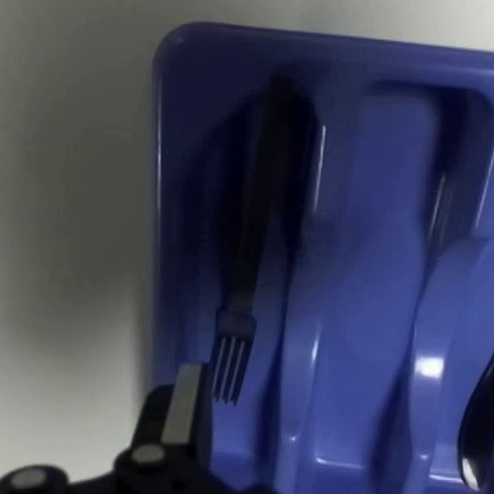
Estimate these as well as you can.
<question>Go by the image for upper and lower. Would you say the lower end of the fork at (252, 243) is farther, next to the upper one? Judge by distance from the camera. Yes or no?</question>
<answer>Yes.</answer>
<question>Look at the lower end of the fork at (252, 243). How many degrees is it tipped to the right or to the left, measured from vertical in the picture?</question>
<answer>11° left.</answer>
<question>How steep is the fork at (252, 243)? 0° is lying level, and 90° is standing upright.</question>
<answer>14°.</answer>
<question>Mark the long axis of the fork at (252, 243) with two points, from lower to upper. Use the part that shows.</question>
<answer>(220, 401) and (285, 78)</answer>
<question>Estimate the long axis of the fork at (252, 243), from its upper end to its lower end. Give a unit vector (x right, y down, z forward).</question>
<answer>[-0.15, 0.78, 0.60]</answer>
